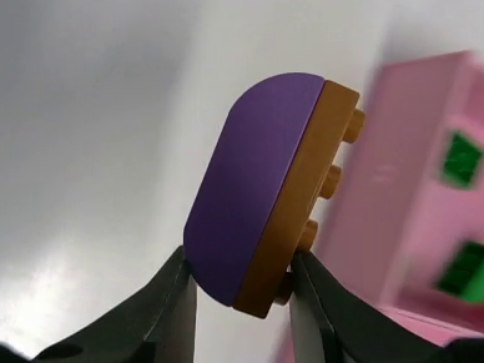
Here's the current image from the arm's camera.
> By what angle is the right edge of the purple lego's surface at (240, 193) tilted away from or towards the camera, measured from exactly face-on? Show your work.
Normal (right, down, forward): [-0.07, 0.03, -1.00]
Result: Towards by 4°
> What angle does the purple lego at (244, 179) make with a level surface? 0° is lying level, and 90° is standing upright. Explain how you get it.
Ends: upper (290, 64); lower (198, 293)
Axis, lower to upper (right, down, forward): [0.37, -0.93, -0.05]
Up: [0.41, 0.11, -0.90]
Result: 6°
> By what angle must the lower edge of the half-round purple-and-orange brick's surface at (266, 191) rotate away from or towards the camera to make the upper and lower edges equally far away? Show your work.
Normal (right, down, forward): [-0.05, 0.04, -1.00]
Result: Turn it towards the camera by 3°
